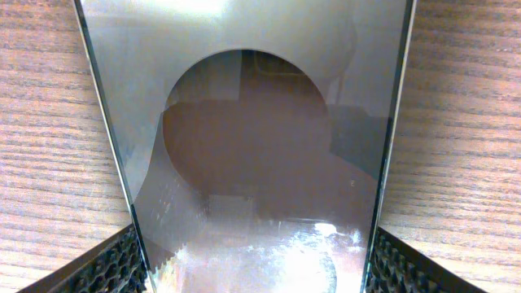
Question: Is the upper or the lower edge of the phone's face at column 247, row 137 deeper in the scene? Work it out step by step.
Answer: Normal (right, down, forward): x=-0.03, y=0.38, z=-0.93
Result: lower

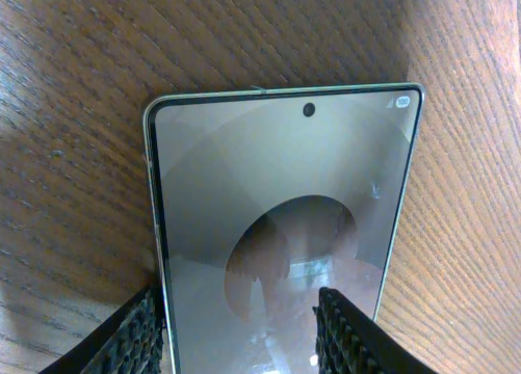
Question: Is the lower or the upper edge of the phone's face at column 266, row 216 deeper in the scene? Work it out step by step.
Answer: Normal (right, down, forward): x=0.37, y=0.40, z=-0.84
Result: lower

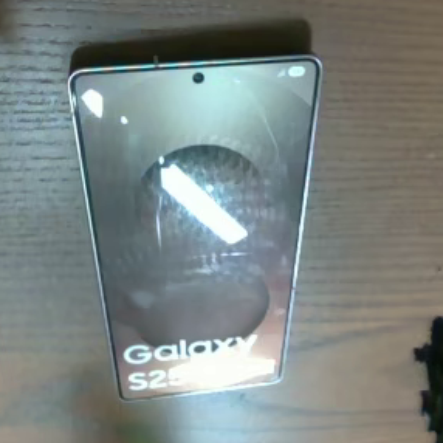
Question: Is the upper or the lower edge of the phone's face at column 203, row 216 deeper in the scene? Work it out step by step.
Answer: Normal (right, down, forward): x=0.19, y=0.61, z=-0.77
Result: lower

